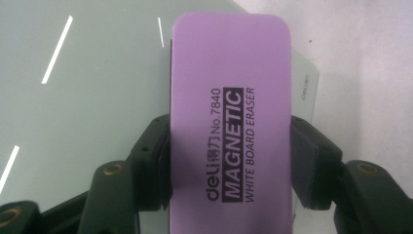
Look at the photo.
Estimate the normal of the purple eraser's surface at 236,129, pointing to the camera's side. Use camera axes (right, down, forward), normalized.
x=0.04, y=-0.10, z=-0.99

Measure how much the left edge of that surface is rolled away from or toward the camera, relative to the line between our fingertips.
2° toward the camera.

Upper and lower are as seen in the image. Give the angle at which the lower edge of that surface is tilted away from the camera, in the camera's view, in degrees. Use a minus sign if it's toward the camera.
-2

